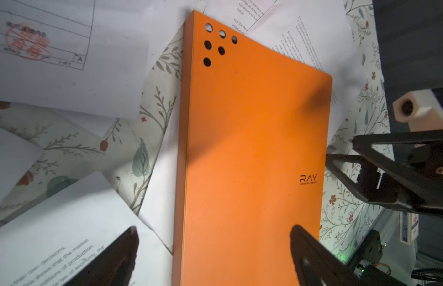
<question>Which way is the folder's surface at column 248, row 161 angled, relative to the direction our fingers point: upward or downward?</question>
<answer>up</answer>
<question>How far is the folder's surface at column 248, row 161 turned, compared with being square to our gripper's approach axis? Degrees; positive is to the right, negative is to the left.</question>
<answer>30</answer>
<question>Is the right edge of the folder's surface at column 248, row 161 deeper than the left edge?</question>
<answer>yes</answer>
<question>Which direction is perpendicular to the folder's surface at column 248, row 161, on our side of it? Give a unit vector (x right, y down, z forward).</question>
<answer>x=0.51, y=0.05, z=-0.86</answer>
